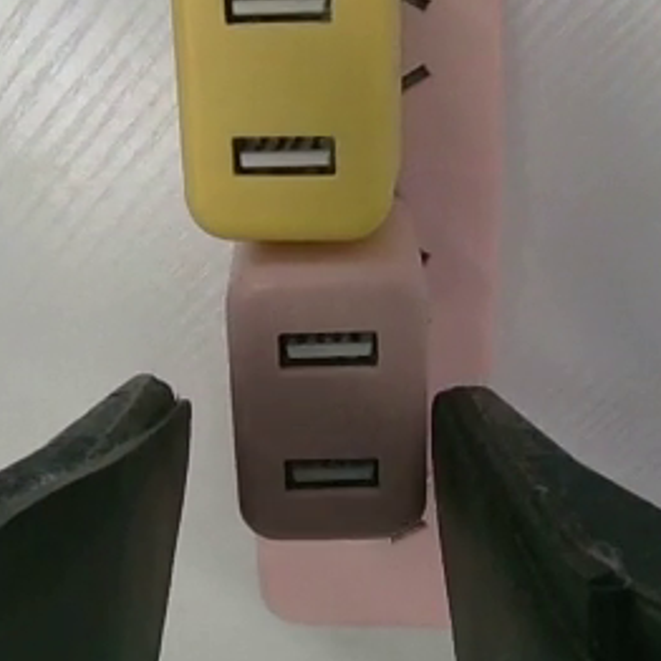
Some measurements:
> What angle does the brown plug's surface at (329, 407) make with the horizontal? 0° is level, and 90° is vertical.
2°.
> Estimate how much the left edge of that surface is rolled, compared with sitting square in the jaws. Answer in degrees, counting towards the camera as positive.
-3
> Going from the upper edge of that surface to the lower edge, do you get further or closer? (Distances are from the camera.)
Further.
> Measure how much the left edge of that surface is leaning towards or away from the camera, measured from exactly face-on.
3° away from the camera.
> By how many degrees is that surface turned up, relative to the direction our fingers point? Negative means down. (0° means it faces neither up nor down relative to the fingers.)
31
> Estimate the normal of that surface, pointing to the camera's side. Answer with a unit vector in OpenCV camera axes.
[-0.04, 0.38, -0.92]
